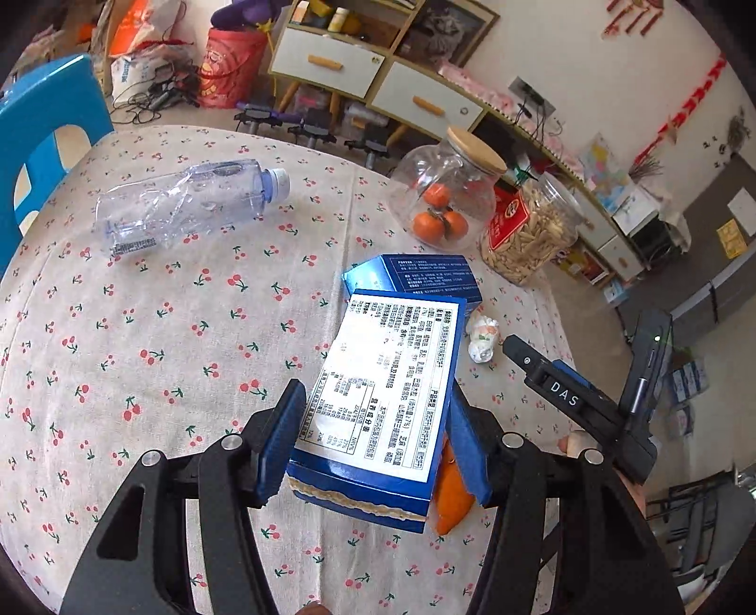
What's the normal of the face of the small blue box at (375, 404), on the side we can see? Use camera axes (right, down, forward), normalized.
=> (-0.18, -0.68, -0.71)
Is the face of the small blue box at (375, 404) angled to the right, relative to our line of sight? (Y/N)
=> N
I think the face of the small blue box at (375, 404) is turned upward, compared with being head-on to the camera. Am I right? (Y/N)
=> Y
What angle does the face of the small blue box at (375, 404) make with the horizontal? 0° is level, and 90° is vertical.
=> 37 degrees
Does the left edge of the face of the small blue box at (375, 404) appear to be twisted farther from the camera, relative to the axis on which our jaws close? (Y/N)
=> Y
